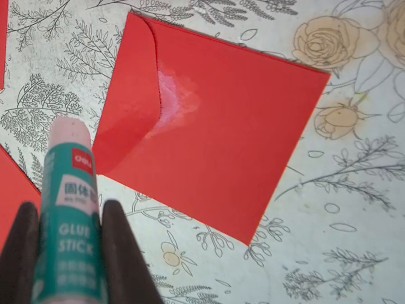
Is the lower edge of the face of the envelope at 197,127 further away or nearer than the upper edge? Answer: further away
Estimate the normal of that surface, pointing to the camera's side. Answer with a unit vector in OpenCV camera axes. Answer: x=-0.03, y=0.45, z=-0.89
